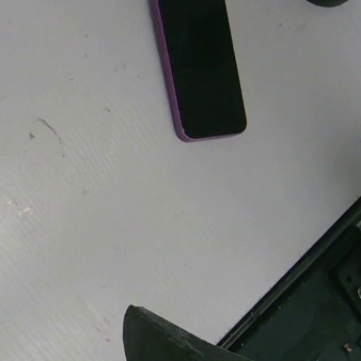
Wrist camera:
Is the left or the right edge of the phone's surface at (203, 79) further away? the right edge
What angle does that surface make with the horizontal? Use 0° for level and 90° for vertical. 1 deg
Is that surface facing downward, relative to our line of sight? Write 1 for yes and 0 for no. 0
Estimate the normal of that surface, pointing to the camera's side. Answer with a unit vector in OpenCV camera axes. x=0.60, y=-0.19, z=-0.78
